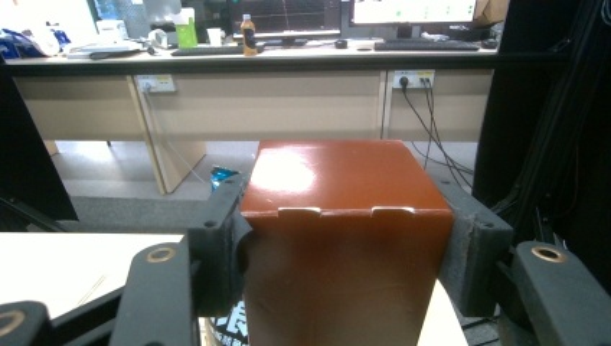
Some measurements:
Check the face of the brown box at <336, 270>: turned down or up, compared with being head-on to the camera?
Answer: Down.
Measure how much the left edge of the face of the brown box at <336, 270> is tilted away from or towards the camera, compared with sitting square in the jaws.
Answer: 2 degrees towards.
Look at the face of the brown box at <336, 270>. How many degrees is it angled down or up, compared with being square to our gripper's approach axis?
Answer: 9 degrees down.
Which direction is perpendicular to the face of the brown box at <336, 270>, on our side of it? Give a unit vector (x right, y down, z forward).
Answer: [0.03, 0.46, -0.89]
